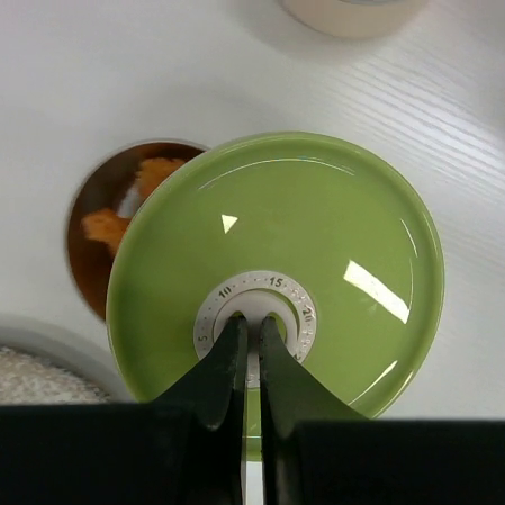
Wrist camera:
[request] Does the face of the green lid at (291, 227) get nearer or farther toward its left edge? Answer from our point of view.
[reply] Nearer
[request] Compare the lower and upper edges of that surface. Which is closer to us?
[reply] Upper
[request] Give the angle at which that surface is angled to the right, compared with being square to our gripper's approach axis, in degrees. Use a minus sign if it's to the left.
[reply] 8
